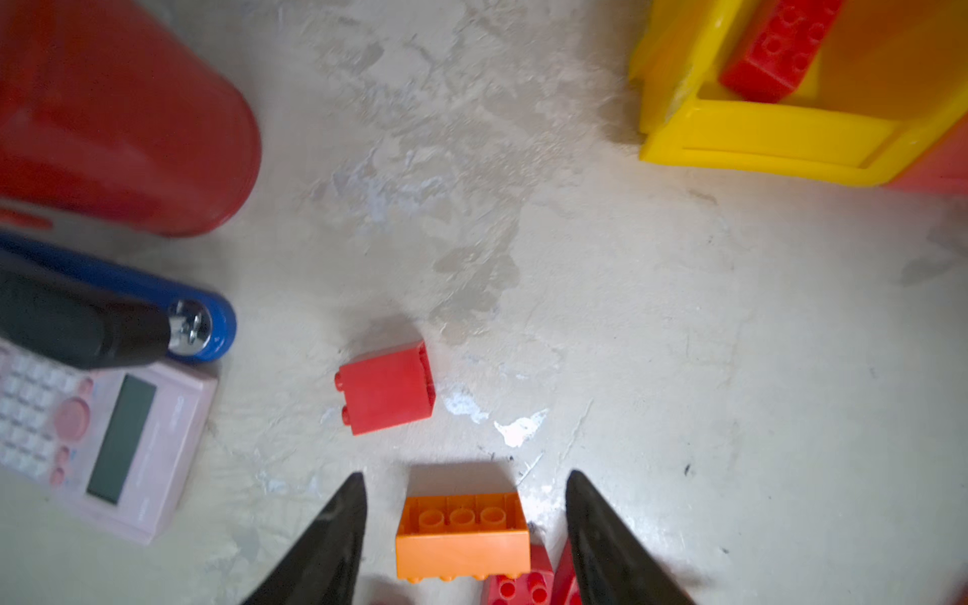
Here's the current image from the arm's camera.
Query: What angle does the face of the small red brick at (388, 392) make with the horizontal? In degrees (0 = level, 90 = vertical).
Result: 0°.
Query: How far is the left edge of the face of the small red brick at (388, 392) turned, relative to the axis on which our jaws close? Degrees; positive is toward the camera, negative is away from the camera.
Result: 1
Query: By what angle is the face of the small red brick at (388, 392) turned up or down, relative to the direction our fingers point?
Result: Up by 27°.
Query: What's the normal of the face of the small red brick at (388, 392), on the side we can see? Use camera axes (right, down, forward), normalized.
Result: x=0.06, y=0.02, z=-1.00
